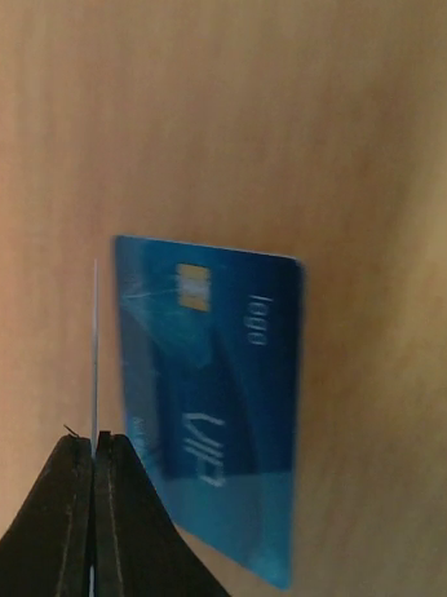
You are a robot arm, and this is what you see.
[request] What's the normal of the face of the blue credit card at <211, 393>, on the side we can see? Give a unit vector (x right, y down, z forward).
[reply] [-0.55, 0.28, -0.79]
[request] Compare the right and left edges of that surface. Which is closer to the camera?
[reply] Right.
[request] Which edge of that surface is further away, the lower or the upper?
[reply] Lower.
